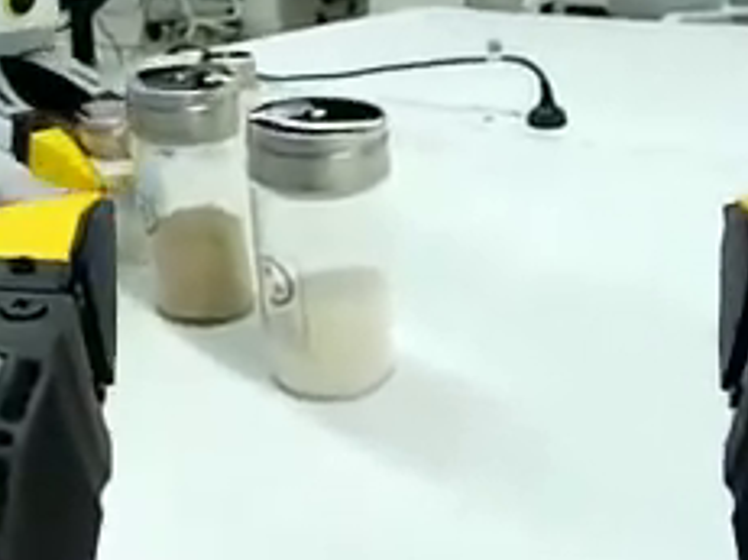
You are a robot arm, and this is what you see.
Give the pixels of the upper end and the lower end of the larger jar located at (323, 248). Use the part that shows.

(319, 98) and (330, 397)

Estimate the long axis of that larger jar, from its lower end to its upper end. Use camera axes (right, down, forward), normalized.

[0.00, -0.85, -0.52]

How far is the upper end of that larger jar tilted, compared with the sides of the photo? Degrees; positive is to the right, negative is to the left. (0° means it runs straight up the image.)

-2

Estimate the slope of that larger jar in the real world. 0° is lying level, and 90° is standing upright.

88°

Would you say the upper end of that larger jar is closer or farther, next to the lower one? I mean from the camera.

closer

